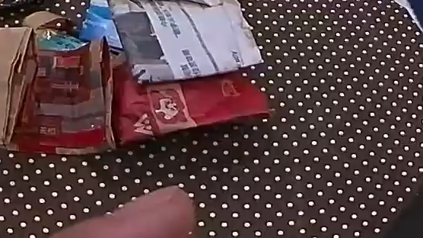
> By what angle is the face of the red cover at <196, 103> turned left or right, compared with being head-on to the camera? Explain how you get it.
Normal (right, down, forward): x=0.20, y=-0.44, z=-0.87
Result: 12° right
